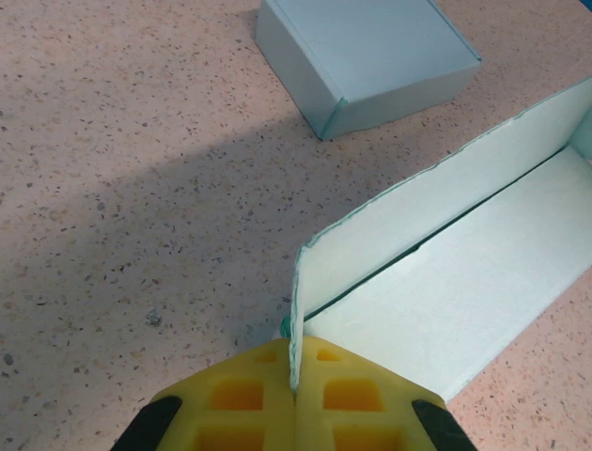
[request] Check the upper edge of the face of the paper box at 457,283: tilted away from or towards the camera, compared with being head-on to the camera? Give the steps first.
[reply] Normal (right, down, forward): (0.26, -0.36, -0.90)
Result: Away from the camera.
